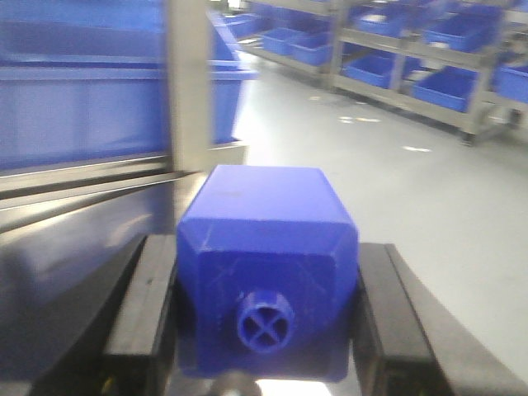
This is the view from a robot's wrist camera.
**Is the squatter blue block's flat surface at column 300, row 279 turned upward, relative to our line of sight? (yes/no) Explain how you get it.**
Normal (right, down, forward): [0.04, 0.37, -0.93]
Result: no

